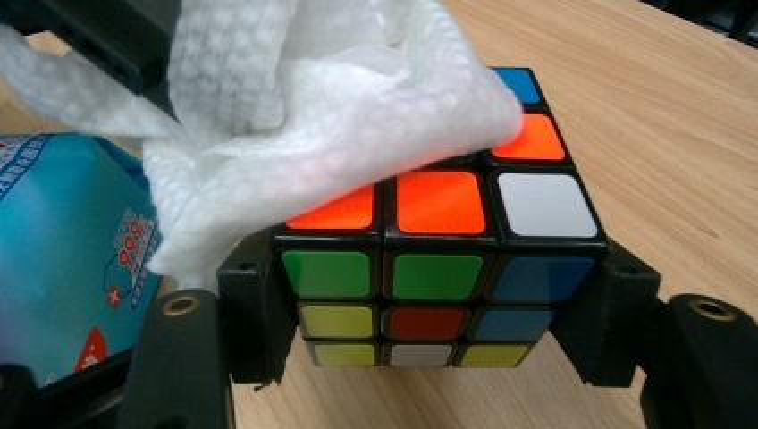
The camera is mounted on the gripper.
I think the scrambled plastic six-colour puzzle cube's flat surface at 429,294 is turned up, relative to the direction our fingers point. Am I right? no
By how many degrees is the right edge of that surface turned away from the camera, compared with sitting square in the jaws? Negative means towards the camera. -1
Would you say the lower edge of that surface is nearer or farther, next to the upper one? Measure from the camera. farther
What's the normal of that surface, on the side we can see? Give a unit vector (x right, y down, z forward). (-0.02, 0.72, -0.70)
